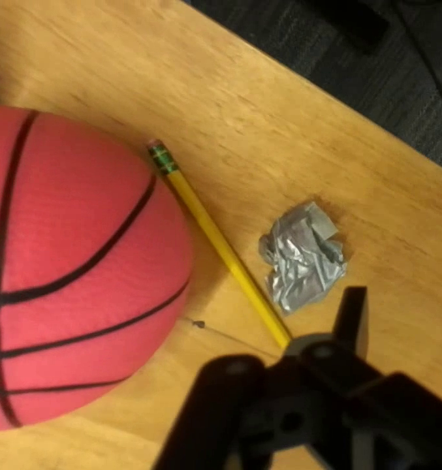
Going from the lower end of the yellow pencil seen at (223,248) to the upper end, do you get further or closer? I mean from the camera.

Closer

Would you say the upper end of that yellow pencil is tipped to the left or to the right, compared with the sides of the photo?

To the left

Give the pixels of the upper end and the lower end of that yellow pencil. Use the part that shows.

(150,142) and (290,345)

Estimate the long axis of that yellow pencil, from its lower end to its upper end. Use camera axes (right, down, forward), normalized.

[-0.53, -0.84, -0.12]

